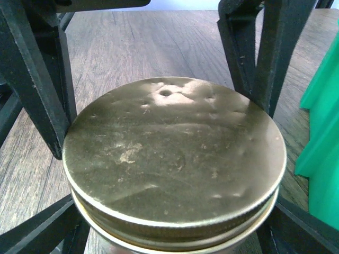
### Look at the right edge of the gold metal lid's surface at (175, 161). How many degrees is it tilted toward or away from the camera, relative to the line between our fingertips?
1 deg away.

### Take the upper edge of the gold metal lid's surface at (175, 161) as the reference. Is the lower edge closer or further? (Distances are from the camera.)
Closer.

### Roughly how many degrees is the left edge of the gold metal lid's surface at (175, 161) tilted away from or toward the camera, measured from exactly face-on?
2 deg toward.

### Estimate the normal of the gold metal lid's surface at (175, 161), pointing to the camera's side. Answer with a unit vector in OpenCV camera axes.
x=0.01, y=-0.75, z=-0.67

